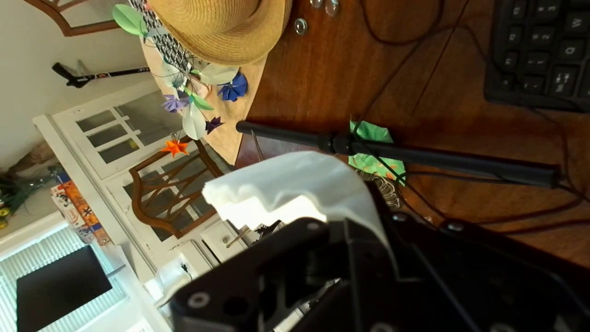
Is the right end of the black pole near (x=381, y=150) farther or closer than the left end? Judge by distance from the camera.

Closer

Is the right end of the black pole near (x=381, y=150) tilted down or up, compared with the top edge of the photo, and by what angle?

9 degrees down

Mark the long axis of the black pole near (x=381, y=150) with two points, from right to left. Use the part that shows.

(x=561, y=179) and (x=236, y=125)

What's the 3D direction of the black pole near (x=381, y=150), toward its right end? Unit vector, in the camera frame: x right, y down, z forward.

x=0.57, y=0.17, z=-0.80

